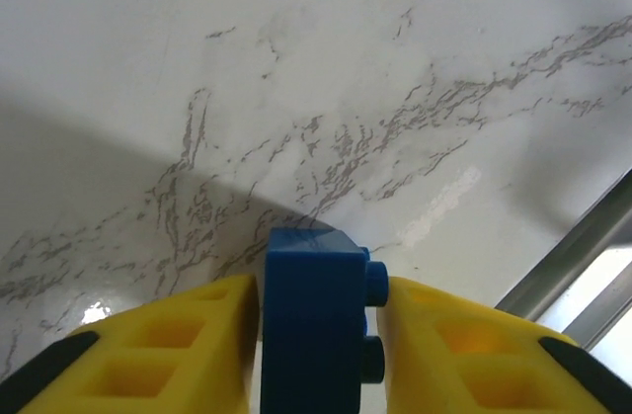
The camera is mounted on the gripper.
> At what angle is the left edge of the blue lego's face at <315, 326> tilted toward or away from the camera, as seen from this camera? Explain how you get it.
Normal (right, down, forward): (0.08, 0.11, -0.99)
Result: Toward by 5°
